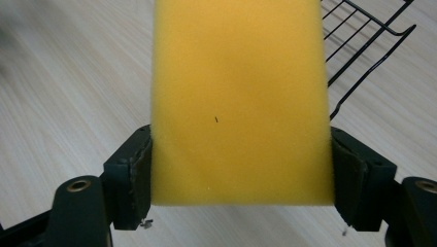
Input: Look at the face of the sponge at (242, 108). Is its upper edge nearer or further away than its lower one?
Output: further away
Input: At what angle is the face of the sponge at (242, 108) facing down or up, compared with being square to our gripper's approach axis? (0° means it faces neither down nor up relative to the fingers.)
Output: 22° up
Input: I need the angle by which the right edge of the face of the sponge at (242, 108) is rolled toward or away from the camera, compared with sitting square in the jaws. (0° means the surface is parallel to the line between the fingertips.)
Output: 1° toward
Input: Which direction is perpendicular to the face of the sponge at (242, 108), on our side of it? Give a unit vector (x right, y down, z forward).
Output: x=-0.01, y=-0.09, z=-1.00
